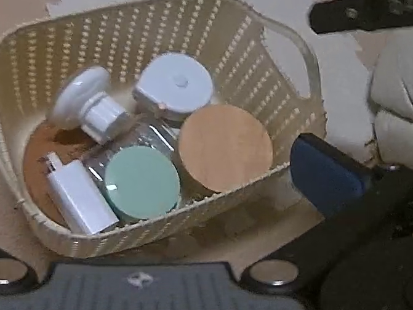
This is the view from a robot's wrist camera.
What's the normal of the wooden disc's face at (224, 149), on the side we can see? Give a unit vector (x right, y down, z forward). [0.27, -0.40, -0.88]
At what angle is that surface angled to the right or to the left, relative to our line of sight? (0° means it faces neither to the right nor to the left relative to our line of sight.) 19 deg to the right
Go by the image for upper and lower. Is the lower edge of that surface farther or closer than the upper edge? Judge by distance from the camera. Closer
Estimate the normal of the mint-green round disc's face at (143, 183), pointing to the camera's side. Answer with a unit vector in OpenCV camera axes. [0.34, -0.42, -0.84]
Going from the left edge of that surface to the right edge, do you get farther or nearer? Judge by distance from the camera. Farther
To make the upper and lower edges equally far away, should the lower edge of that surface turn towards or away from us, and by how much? Turn it 22 deg away from us
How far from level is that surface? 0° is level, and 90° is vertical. 2 deg
